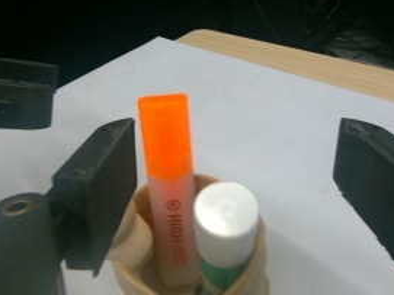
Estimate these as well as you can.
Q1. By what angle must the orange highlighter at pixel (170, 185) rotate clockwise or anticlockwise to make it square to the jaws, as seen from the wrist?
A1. turn it 1° clockwise

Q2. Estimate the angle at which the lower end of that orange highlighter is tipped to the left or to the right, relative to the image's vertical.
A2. 4° right

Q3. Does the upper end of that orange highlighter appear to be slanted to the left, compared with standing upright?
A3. no

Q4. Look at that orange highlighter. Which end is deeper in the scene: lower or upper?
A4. lower

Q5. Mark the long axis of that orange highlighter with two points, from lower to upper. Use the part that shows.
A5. (177, 284) and (163, 94)

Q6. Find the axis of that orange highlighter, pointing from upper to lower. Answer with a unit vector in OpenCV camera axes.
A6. (0.03, 0.89, 0.45)

